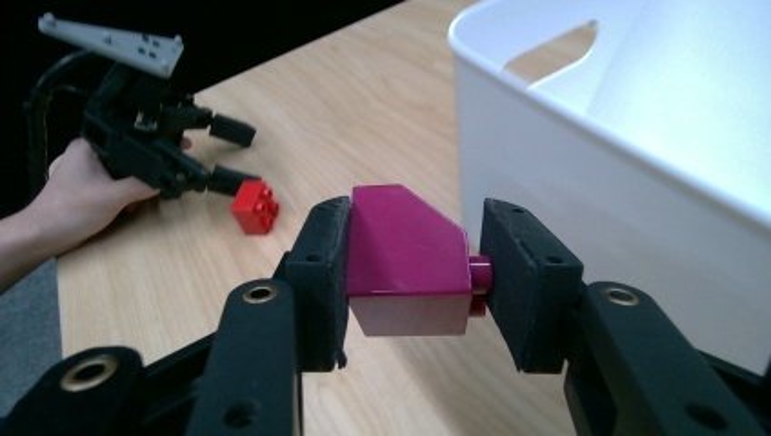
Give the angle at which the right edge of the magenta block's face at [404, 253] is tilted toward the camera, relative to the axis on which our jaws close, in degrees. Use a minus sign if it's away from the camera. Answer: 5
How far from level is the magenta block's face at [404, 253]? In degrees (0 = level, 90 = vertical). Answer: 10 degrees.
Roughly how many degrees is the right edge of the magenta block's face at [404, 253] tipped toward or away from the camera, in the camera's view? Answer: Toward by 2 degrees.
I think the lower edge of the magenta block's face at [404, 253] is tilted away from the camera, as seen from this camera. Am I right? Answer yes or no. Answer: No.
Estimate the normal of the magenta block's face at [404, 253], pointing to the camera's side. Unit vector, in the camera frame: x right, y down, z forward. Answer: (-0.08, -0.54, -0.84)
